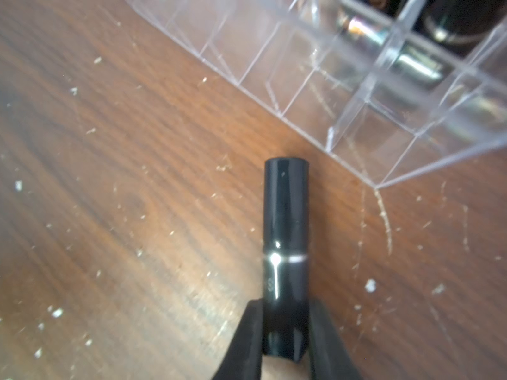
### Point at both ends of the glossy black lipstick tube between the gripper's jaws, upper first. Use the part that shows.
[287, 157] and [285, 361]

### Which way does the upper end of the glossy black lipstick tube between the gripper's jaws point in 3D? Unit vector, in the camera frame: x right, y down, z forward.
x=0.04, y=-0.99, z=0.17

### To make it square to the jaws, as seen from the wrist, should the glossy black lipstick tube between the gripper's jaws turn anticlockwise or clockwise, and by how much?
Turn it 1° anticlockwise.

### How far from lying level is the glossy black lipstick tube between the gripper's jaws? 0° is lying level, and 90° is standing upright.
3°.

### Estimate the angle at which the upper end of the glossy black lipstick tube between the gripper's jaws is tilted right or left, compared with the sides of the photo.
0°.

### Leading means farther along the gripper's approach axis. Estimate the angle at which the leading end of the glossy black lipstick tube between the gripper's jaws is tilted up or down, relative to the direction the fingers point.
54° up.

